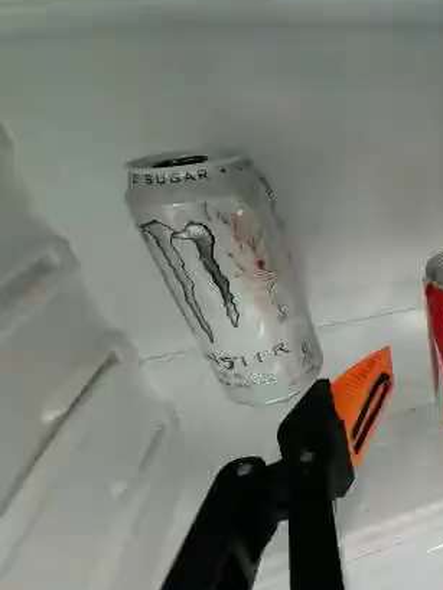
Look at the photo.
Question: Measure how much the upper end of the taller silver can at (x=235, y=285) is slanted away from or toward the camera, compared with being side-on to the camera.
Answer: 25 degrees toward the camera

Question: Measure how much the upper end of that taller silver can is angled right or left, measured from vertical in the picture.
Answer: 24 degrees left

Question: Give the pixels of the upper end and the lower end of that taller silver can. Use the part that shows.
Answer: (x=174, y=151) and (x=288, y=400)

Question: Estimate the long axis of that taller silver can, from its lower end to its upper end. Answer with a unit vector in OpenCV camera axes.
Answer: [-0.34, -0.85, -0.39]

